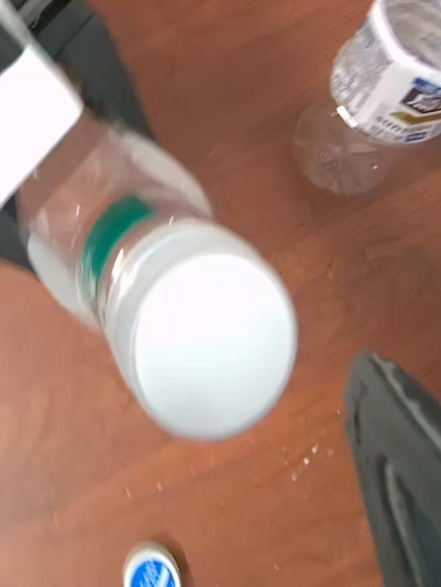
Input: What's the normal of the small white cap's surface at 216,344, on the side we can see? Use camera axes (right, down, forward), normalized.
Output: x=0.36, y=0.33, z=-0.87
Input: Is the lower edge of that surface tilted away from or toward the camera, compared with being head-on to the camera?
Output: Away.
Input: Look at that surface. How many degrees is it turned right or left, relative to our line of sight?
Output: 23 deg right.
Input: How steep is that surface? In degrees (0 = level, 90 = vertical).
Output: 30 deg.
